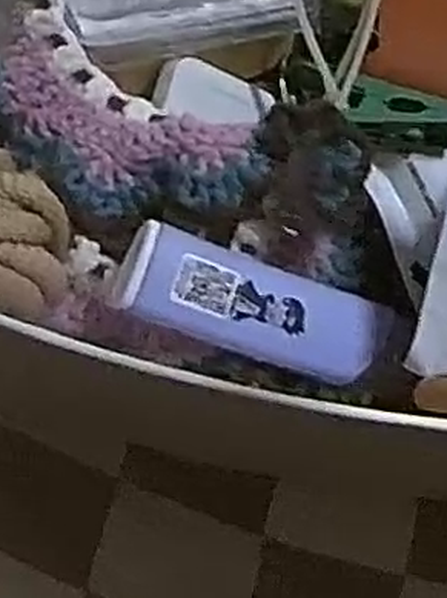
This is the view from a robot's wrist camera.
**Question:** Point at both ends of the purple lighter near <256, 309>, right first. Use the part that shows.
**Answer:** <391, 353> and <124, 257>

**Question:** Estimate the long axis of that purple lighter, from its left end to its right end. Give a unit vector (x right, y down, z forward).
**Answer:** x=0.85, y=0.36, z=0.38

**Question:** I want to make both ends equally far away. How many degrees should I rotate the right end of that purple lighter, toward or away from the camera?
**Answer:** Turn it toward the camera by 25 deg.

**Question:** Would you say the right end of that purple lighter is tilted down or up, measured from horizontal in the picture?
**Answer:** Down.

